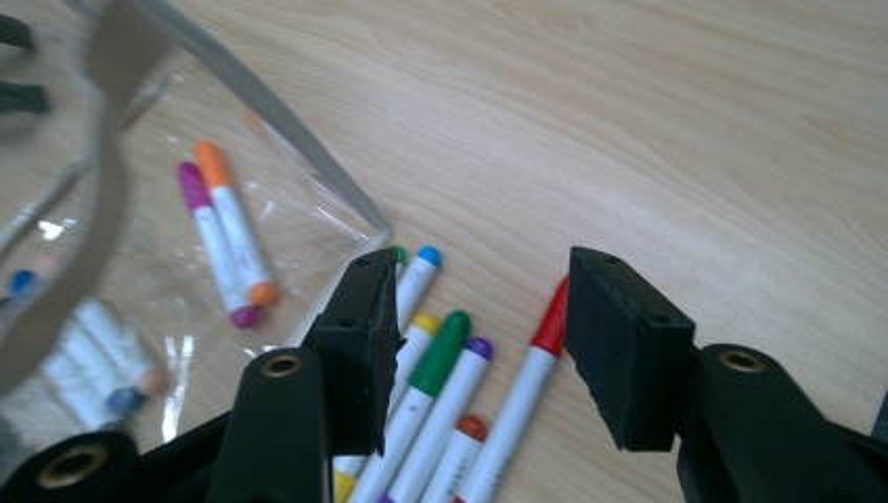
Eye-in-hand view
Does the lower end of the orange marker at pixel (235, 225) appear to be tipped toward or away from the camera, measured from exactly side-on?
toward
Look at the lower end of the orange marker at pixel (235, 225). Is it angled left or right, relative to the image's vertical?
right
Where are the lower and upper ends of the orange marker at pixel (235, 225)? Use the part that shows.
(267, 304) and (203, 141)
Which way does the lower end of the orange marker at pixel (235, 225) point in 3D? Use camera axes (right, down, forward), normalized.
x=0.48, y=0.79, z=-0.39
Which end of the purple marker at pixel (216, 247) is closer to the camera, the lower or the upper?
lower
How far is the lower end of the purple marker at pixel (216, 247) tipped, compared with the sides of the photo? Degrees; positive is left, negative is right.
-21
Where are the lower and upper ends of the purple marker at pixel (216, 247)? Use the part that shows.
(247, 328) and (184, 162)
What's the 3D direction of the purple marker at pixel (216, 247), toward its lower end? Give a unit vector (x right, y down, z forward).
x=0.49, y=0.78, z=-0.38
